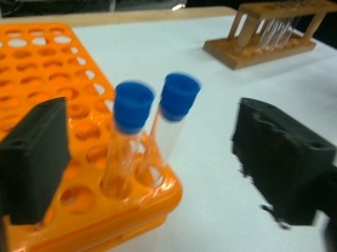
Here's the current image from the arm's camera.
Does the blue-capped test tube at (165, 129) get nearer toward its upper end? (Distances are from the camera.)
yep
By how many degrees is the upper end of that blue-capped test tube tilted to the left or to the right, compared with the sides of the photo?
right by 20°
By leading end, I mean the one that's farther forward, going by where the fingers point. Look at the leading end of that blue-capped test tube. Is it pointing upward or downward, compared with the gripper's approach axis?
down
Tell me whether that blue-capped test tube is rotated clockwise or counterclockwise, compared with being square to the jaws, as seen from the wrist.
CW
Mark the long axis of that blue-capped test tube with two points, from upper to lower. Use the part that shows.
(186, 74) and (144, 185)
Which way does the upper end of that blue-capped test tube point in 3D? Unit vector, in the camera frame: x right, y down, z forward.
(0.27, -0.71, -0.65)
